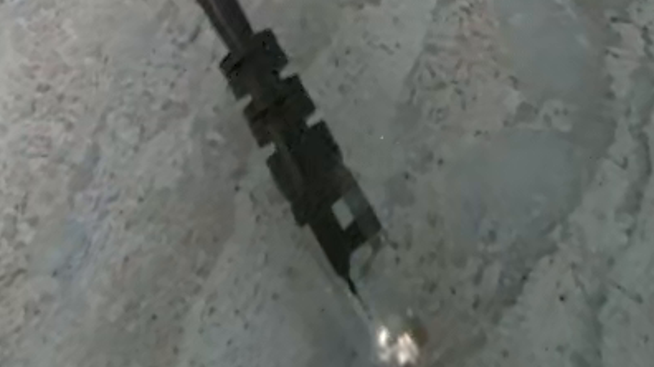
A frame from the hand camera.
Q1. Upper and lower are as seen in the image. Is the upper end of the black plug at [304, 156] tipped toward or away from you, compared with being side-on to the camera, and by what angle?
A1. 6 degrees away from me

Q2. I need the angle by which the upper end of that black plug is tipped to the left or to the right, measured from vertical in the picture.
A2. 29 degrees to the left

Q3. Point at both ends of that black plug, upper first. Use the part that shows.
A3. [242, 45] and [372, 277]

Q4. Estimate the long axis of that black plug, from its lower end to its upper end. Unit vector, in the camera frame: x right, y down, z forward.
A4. (-0.55, -0.83, 0.08)

